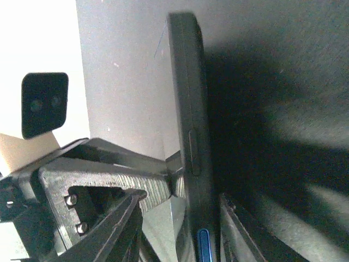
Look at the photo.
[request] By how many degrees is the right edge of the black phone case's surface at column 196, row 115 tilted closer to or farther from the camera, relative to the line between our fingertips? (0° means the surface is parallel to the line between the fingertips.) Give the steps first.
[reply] Normal (right, down, forward): x=-0.01, y=0.09, z=-1.00
Line between the fingertips: x=1.00, y=-0.01, z=-0.01
Result: 0 degrees
